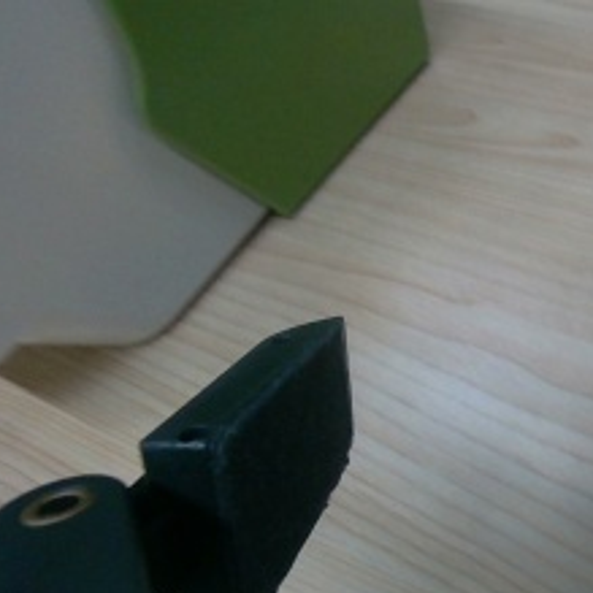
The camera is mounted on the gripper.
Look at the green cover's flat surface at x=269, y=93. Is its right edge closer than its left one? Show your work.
Normal (right, down, forward): (0.76, 0.28, -0.59)
Result: No.

